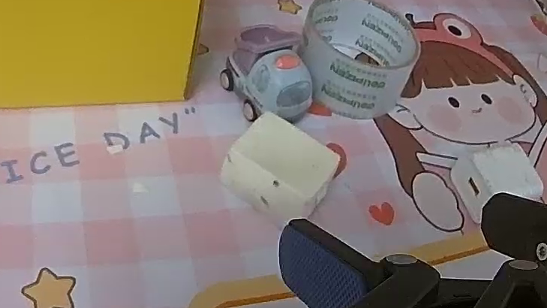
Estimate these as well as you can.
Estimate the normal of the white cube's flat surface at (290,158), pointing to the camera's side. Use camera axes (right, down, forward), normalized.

[0.24, -0.63, -0.74]

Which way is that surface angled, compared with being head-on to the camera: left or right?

Right.

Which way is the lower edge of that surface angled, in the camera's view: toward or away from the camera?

Toward.

